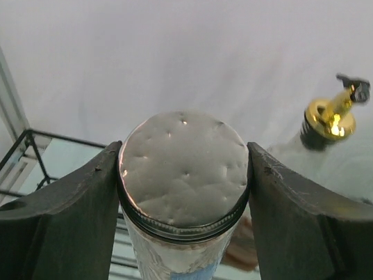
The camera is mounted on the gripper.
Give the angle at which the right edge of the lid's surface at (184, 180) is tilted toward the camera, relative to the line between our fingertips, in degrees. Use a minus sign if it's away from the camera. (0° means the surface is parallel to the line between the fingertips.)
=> -1
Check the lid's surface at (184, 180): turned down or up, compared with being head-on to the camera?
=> Up
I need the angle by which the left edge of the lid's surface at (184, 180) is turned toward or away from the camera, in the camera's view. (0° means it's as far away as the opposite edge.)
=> 1° away
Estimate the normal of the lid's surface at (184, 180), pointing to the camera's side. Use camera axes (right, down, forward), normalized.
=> (0.00, -0.51, -0.86)
